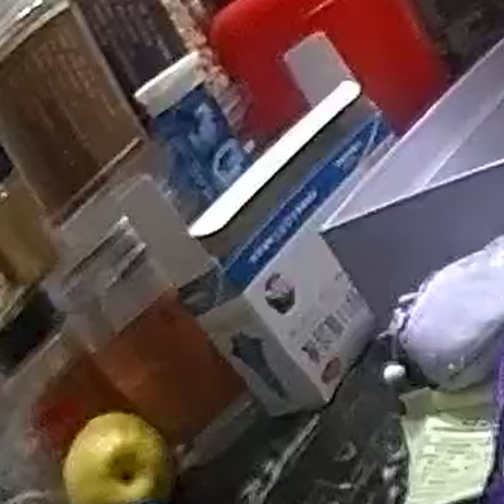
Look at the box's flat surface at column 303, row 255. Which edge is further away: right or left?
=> Right.
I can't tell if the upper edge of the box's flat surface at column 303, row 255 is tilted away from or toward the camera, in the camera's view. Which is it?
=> Away.
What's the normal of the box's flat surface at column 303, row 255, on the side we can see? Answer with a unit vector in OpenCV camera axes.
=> [0.51, -0.24, -0.83]
